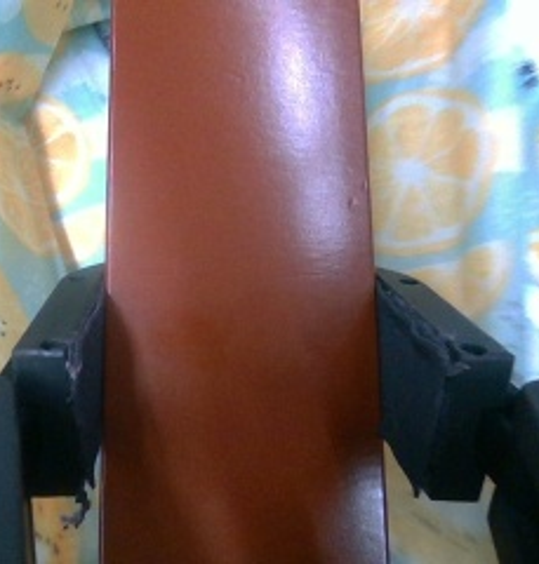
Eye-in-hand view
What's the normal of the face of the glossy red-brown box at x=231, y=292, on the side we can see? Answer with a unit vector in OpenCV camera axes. x=0.16, y=-0.17, z=-0.97
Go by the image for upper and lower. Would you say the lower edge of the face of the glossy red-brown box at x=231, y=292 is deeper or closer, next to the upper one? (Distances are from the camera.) Closer
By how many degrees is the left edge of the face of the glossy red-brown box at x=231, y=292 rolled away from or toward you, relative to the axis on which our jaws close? 1 deg away
